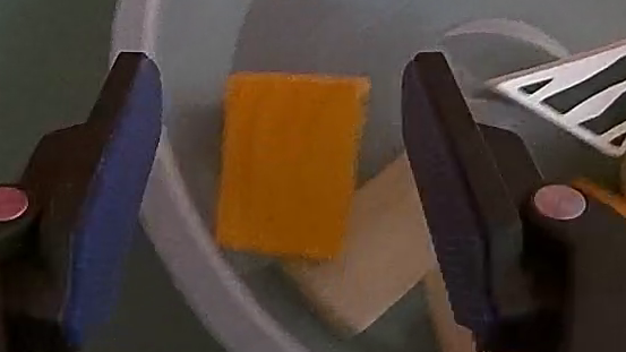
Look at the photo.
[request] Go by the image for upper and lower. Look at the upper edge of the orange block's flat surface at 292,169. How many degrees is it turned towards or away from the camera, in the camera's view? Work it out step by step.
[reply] Normal (right, down, forward): x=-0.09, y=0.10, z=-0.99
Result: 5 degrees towards
